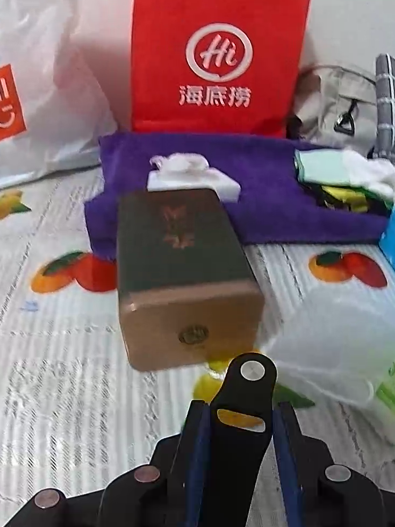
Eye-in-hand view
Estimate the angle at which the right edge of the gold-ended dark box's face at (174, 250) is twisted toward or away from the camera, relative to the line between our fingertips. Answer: 7 degrees away.
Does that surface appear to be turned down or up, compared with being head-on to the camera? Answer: Up.
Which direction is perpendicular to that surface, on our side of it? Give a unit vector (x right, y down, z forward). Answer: x=0.03, y=-0.75, z=-0.67
